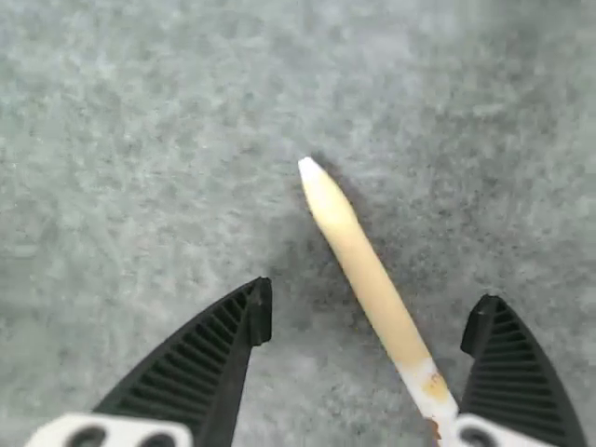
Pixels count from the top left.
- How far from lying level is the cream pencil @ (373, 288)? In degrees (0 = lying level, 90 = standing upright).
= 1 degree
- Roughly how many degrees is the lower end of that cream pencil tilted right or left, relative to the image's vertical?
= 28 degrees right
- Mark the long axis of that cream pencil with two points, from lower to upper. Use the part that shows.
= (456, 441) and (303, 157)
